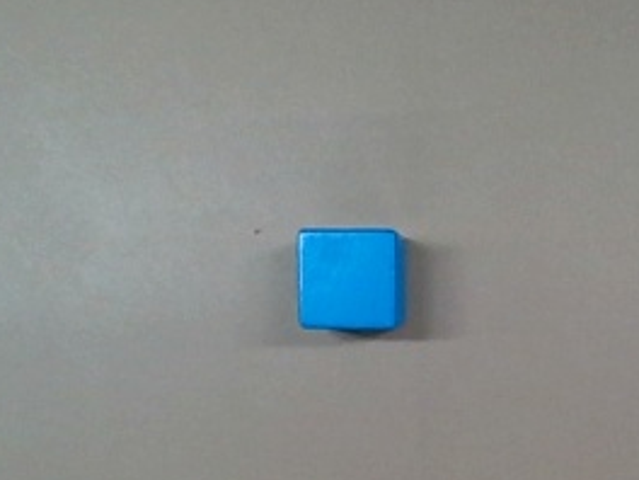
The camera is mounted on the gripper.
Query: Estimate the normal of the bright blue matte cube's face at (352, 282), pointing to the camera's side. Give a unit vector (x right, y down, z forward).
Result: [-0.15, -0.09, -0.98]
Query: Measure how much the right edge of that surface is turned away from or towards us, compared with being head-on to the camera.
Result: towards us by 7°
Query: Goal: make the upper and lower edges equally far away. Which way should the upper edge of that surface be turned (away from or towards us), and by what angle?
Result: turn it towards us by 3°
